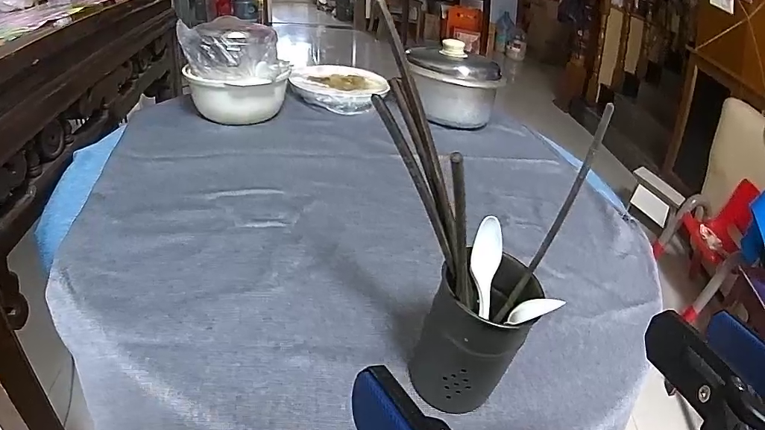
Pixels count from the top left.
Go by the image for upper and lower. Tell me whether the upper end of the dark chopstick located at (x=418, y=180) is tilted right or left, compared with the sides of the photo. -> Left
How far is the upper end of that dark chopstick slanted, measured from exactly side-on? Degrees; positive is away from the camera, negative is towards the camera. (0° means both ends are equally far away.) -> -11
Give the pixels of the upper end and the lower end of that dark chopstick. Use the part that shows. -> (x=375, y=94) and (x=454, y=269)
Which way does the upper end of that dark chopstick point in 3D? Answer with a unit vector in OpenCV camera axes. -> x=-0.42, y=-0.88, z=-0.22
